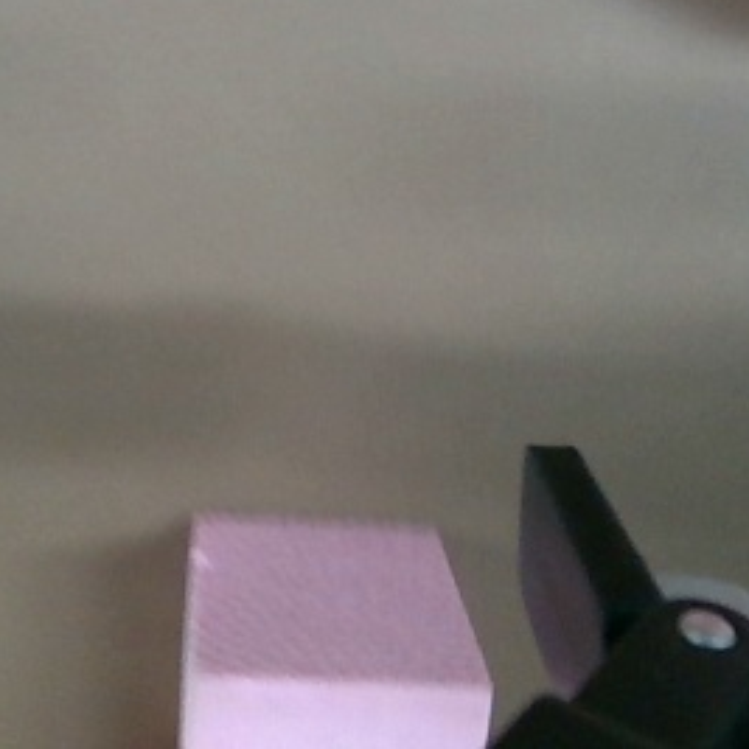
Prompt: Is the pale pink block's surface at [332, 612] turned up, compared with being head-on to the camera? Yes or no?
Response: Yes.

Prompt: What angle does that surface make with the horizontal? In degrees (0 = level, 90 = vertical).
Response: 87°.

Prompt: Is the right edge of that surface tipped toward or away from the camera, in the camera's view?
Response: Away.

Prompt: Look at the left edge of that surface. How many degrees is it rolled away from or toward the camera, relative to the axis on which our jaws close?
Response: 6° toward.

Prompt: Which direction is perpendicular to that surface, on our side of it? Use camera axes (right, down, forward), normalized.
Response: x=0.11, y=-0.94, z=-0.33

